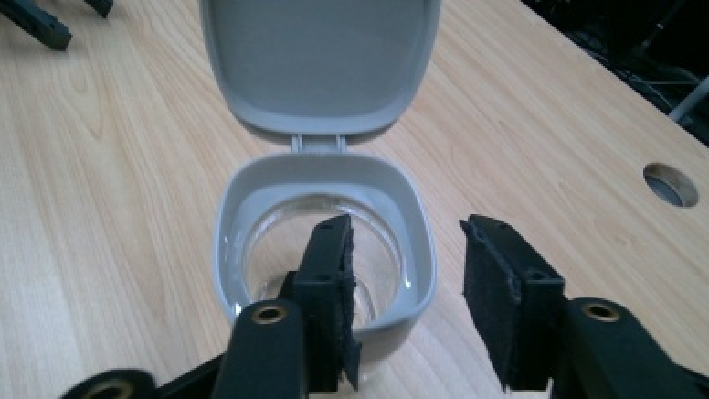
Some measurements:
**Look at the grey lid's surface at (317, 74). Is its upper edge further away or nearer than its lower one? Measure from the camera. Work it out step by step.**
Normal (right, down, forward): [0.10, 0.60, -0.79]
Result: nearer

